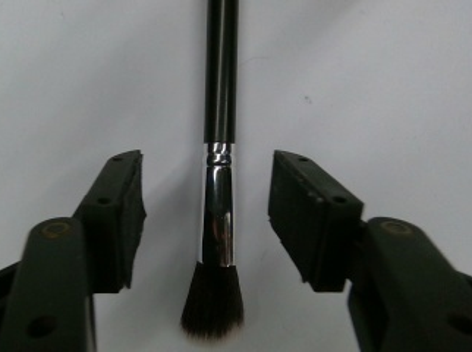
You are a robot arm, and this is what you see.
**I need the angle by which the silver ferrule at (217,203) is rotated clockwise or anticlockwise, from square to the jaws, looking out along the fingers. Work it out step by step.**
Ends: upper (219,143); lower (216,266)
Axis, lower to upper (right, down, forward): [0.03, -1.00, 0.01]
Fingers: [-0.15, -0.30, 0.94]
Result: clockwise by 2°

